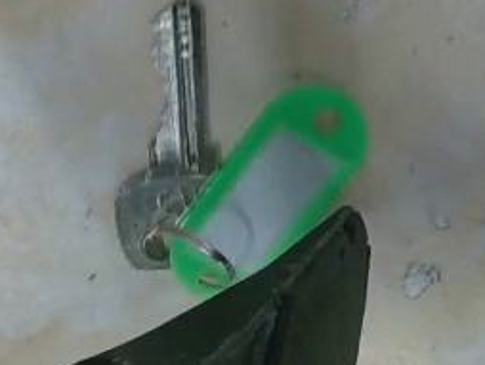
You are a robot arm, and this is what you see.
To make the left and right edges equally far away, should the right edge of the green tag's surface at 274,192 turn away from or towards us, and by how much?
turn it 2° away from us

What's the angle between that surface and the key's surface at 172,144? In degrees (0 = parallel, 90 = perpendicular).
12°

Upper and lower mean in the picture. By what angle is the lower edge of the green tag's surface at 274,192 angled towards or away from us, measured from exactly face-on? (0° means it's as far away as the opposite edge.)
14° away

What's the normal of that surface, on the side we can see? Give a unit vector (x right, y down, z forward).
(-0.07, 0.23, -0.97)

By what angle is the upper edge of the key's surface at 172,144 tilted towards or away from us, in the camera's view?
22° towards

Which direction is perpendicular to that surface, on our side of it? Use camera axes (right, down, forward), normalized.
(0.01, 0.42, -0.91)

